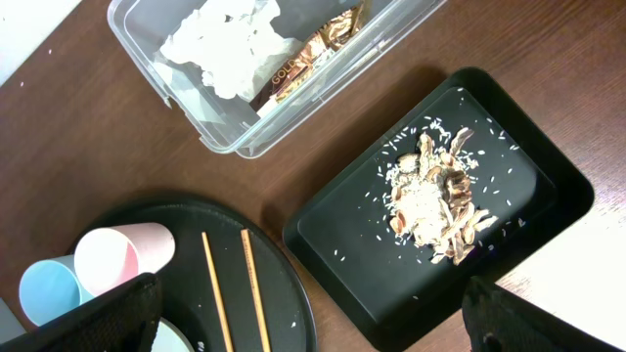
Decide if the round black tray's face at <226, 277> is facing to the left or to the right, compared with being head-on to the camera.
To the left
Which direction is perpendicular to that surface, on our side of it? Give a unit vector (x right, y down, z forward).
(-0.15, 0.06, -0.99)
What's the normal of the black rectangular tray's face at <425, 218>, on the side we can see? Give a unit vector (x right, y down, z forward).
(-0.14, 0.04, -0.99)
